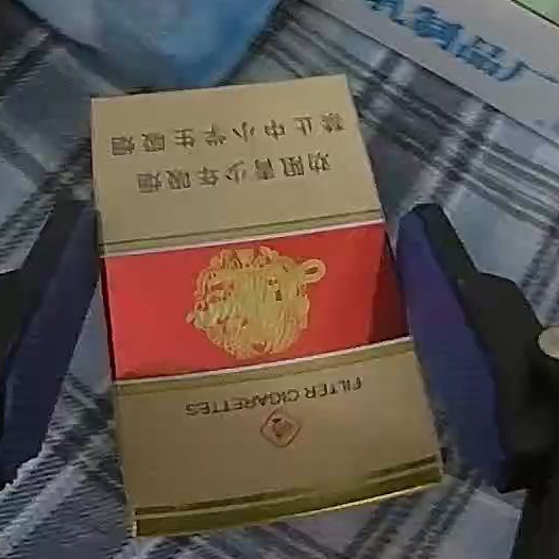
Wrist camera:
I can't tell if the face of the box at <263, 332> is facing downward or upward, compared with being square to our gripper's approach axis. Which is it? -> upward
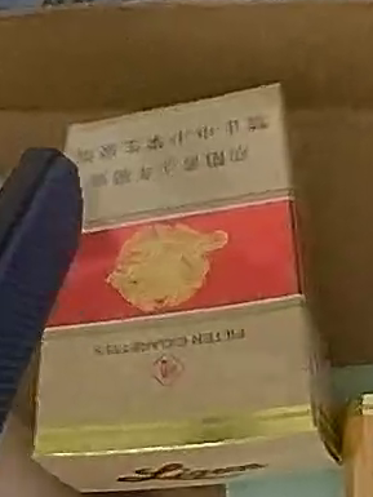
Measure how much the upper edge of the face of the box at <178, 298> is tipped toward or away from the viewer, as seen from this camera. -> away from the viewer by 29 deg
